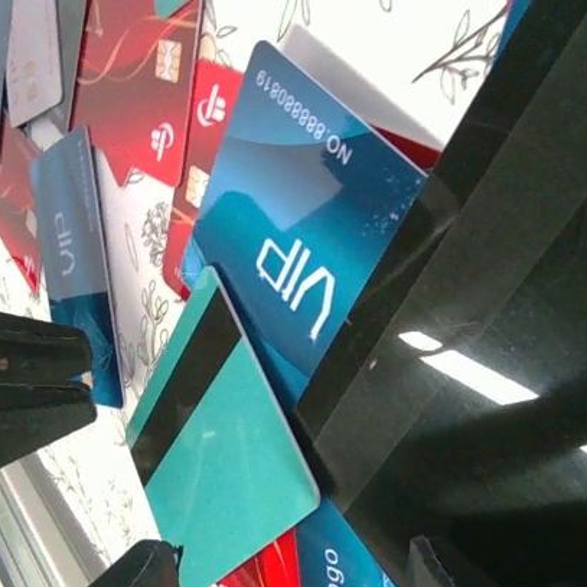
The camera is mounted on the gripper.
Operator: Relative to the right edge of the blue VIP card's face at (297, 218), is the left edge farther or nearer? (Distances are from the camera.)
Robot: farther
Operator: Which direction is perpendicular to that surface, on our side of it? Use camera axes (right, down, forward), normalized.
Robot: x=-0.73, y=0.09, z=-0.68
